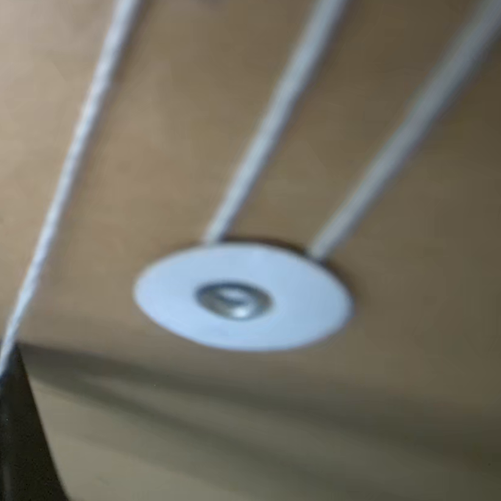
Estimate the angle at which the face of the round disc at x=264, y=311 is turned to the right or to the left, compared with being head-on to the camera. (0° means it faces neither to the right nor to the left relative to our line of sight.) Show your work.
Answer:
Normal (right, down, forward): x=0.07, y=0.79, z=-0.61
Result: Right by 6°.
